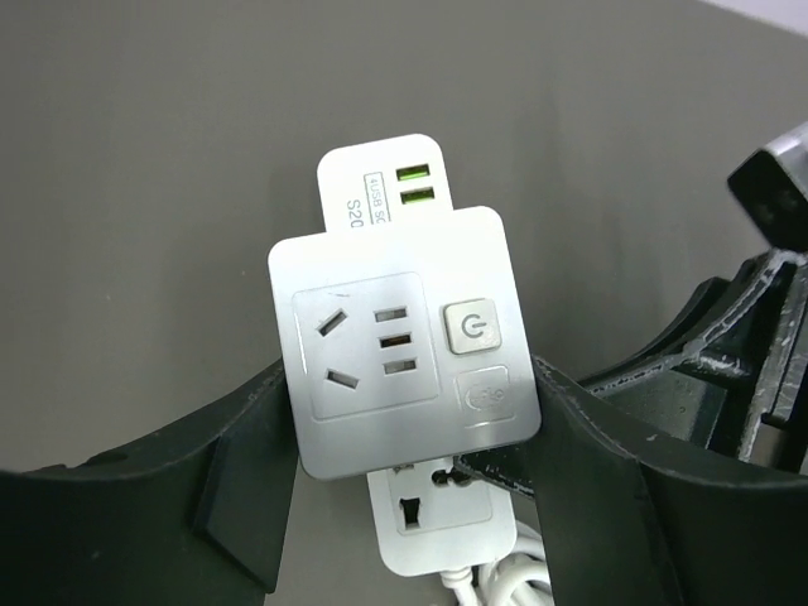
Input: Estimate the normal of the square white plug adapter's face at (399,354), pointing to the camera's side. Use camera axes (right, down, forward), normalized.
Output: (0.03, -0.11, -0.99)
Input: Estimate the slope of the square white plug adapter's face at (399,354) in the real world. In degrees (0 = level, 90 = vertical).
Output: 17 degrees
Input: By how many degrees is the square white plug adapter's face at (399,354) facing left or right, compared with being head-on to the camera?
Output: right by 1 degree
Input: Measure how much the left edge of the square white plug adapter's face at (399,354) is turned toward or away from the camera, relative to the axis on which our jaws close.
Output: toward the camera by 4 degrees
